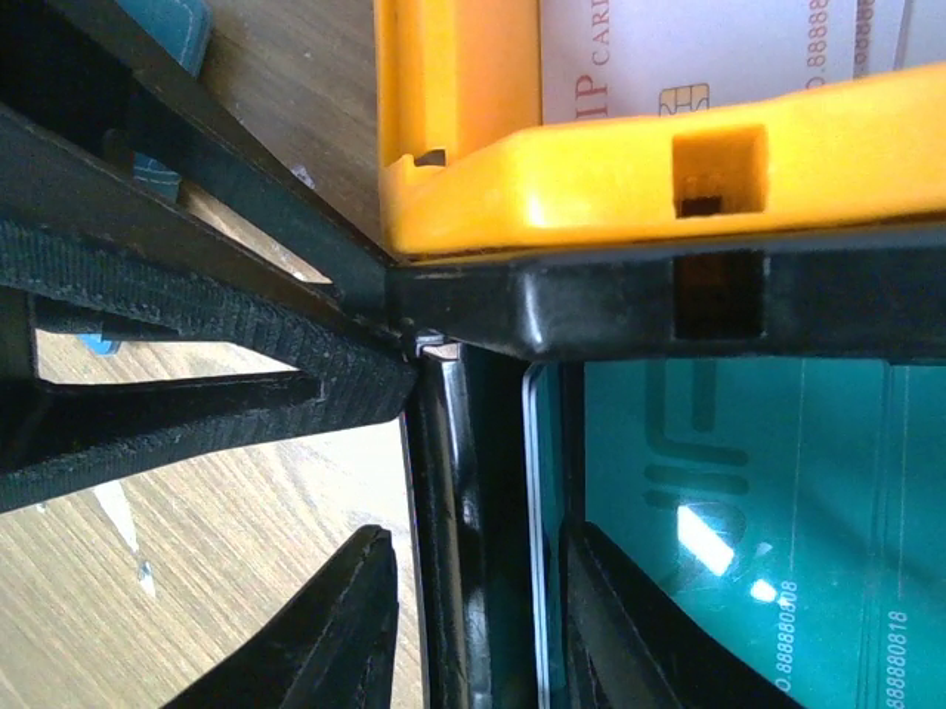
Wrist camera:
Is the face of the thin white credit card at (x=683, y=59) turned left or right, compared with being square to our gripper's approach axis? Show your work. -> Normal (right, down, forward): [-0.44, 0.16, -0.89]
Fingers: [0.00, -0.44, 0.90]
Result: left
